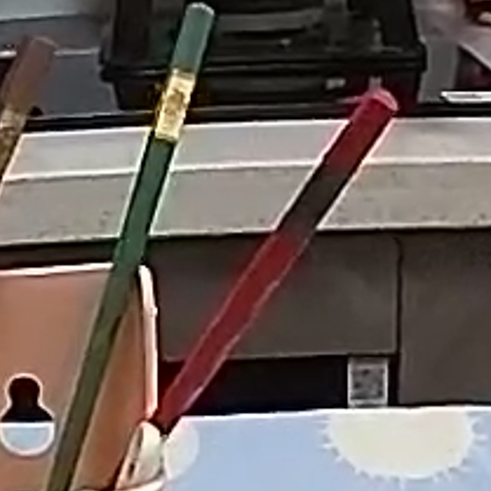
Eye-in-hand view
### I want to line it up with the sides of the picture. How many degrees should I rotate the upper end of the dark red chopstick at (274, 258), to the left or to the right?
Turn it 34 degrees left.

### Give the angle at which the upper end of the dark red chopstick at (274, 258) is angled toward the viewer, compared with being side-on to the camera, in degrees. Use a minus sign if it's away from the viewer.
24

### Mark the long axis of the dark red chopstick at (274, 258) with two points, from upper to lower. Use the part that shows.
(389, 90) and (158, 427)

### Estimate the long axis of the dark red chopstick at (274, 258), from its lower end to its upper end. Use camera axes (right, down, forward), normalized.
[0.51, -0.76, -0.40]

